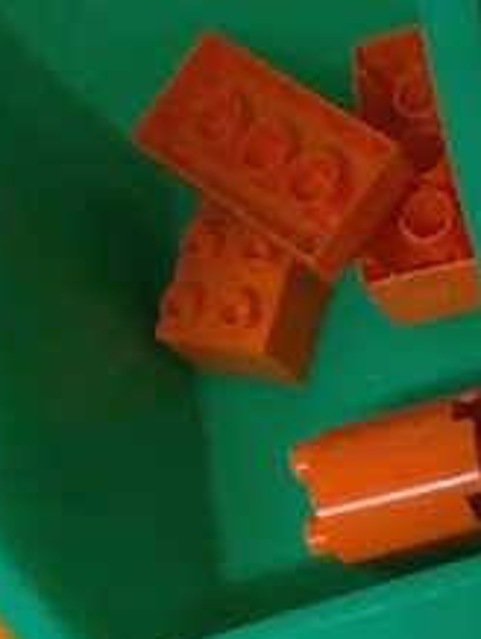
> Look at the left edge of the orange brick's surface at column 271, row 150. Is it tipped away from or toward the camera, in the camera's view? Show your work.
Normal (right, down, forward): x=-0.54, y=-0.31, z=-0.78
Result: Away
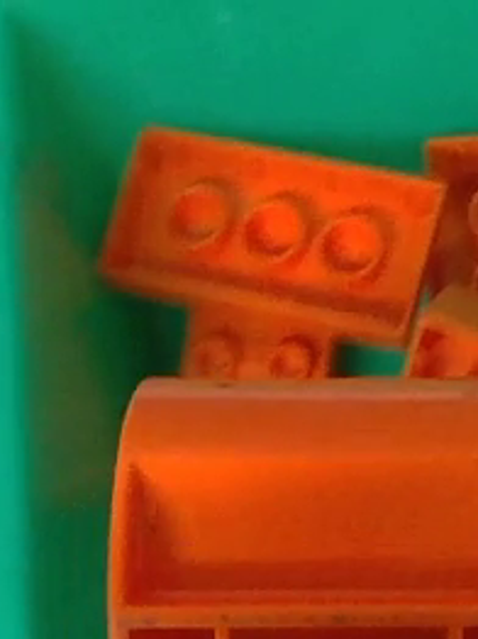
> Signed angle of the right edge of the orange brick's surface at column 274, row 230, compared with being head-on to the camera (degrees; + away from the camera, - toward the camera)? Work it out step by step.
Normal (right, down, forward): x=-0.16, y=-0.21, z=-0.97
Result: -7
